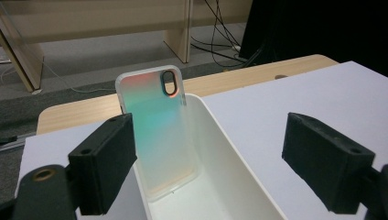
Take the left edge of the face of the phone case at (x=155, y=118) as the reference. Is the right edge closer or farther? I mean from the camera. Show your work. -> Normal (right, down, forward): [0.54, 0.28, -0.79]
Result: Farther.
